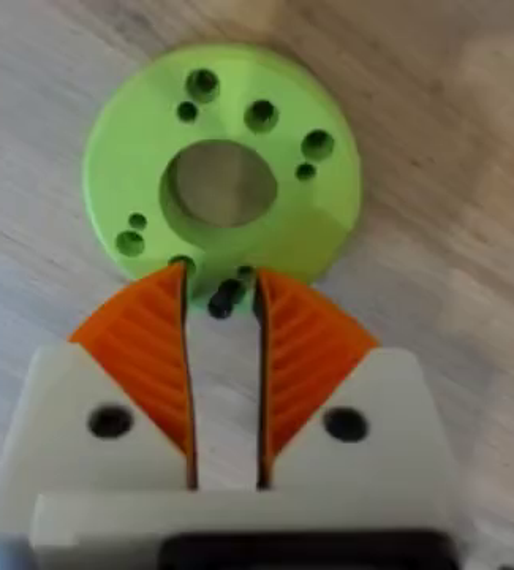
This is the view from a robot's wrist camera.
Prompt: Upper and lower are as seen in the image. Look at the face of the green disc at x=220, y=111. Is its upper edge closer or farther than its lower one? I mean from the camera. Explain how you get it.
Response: Normal (right, down, forward): [0.00, 0.53, -0.85]
Result: closer

